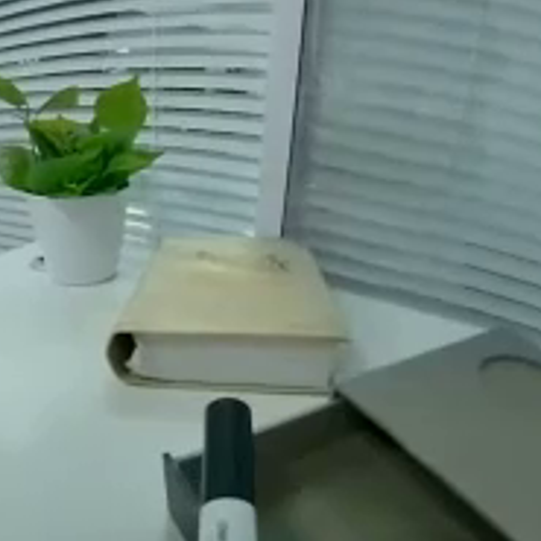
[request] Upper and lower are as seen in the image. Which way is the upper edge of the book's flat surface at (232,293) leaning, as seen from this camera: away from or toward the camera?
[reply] Away
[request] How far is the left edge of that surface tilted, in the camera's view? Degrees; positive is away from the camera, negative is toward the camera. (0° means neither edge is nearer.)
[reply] -4
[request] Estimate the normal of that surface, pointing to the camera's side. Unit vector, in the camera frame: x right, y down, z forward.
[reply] x=0.07, y=-0.93, z=-0.35
